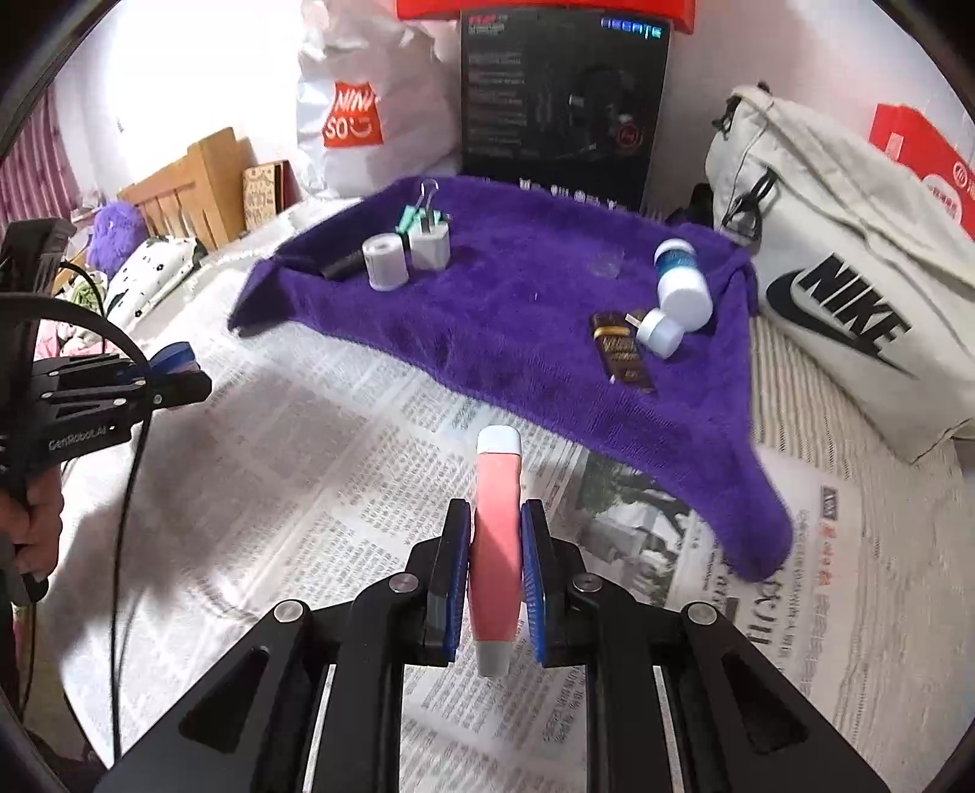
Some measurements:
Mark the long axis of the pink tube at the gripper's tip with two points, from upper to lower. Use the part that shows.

(497, 425) and (494, 676)

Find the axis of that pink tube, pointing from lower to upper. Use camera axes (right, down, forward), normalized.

x=0.03, y=-0.81, z=0.59

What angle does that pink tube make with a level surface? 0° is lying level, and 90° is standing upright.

5°.

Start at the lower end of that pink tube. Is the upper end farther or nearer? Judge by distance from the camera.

Farther.

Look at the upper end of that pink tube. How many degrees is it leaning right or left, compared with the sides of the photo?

1° right.

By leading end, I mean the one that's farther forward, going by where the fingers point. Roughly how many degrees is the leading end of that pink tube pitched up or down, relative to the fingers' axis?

42° up.

